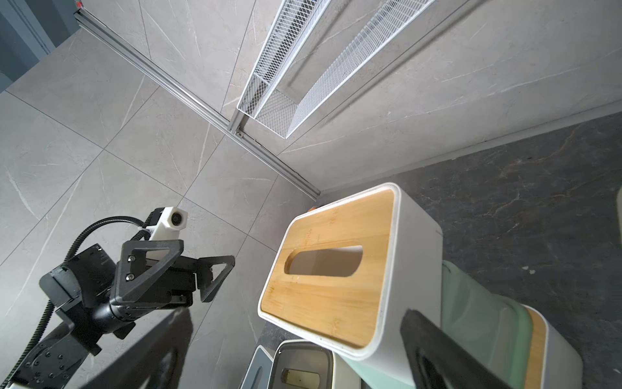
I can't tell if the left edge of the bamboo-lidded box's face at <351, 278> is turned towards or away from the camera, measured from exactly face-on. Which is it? Away.
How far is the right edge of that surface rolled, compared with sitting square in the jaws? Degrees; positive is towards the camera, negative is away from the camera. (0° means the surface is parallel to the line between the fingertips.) 51
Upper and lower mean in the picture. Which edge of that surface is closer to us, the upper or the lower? Lower.
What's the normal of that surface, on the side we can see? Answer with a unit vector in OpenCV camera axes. x=-0.75, y=-0.53, z=-0.39
